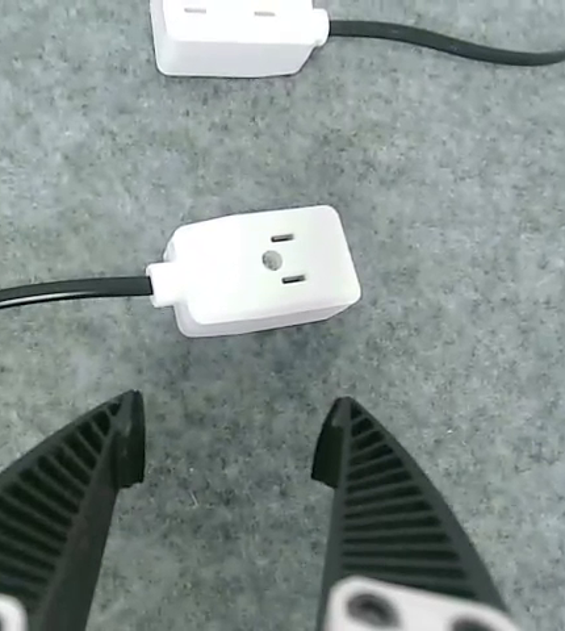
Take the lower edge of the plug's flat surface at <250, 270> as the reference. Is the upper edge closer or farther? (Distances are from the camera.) Farther.
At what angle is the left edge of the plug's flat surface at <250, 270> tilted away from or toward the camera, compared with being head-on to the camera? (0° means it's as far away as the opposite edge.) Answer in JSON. {"direction": "toward", "degrees": 18}
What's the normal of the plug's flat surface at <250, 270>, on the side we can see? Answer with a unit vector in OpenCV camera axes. x=0.34, y=-0.24, z=-0.91
